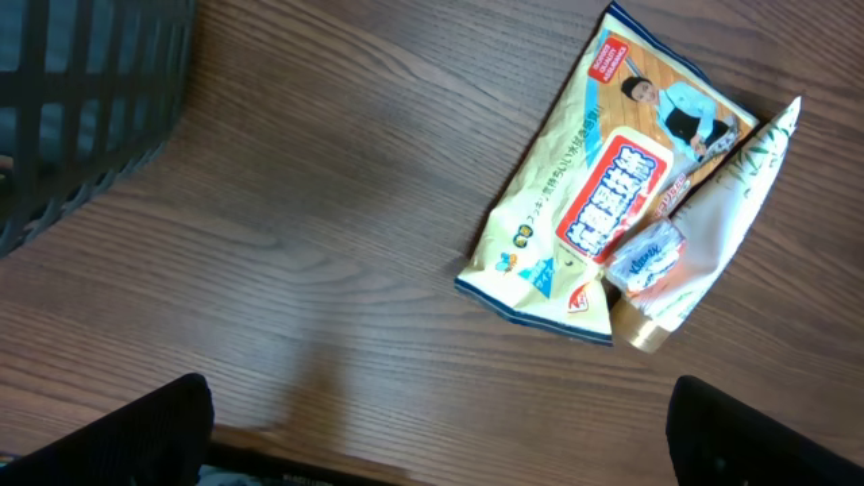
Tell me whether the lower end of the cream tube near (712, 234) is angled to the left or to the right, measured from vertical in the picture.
Left.
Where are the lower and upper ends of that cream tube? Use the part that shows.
(641, 350) and (796, 96)
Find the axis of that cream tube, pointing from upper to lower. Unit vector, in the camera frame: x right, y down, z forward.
(-0.46, 0.88, 0.13)
